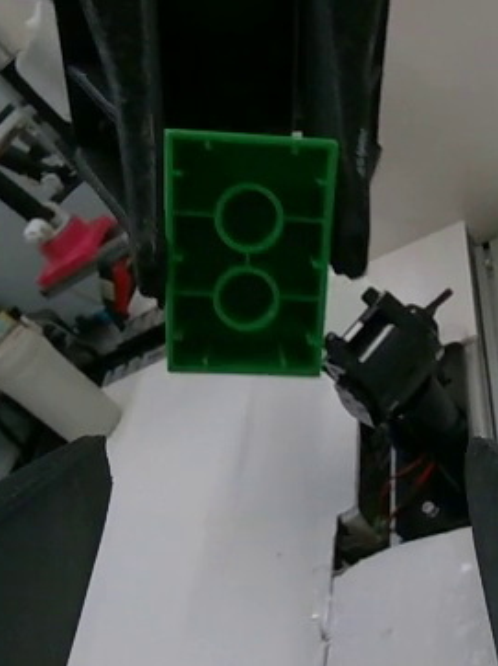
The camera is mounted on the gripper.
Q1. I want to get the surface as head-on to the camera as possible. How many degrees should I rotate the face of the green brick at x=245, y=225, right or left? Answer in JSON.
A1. {"turn": "right", "degrees": 3}

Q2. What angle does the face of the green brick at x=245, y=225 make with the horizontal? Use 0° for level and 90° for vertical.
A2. 76 degrees

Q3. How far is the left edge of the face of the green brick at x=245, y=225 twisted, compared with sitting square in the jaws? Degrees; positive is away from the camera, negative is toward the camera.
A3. -3

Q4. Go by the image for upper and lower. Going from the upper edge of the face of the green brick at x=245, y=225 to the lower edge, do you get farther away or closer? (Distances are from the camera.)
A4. farther away

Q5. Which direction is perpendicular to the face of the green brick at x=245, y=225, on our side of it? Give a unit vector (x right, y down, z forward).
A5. [-0.04, 0.34, -0.94]

